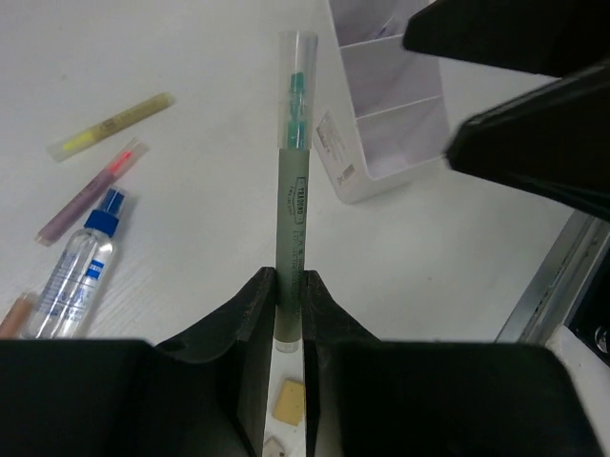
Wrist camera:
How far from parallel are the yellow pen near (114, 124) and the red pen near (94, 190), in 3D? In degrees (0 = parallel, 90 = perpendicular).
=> 18 degrees.
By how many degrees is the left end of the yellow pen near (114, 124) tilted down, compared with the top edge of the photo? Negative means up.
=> 27
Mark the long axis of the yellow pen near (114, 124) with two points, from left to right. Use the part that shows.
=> (51, 156) and (172, 95)
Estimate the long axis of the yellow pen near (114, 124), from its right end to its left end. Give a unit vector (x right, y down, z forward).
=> [-0.77, 0.55, -0.33]
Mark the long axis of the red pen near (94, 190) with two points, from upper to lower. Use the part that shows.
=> (142, 141) and (41, 244)
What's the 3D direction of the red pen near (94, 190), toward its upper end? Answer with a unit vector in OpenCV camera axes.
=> [0.54, -0.76, 0.35]
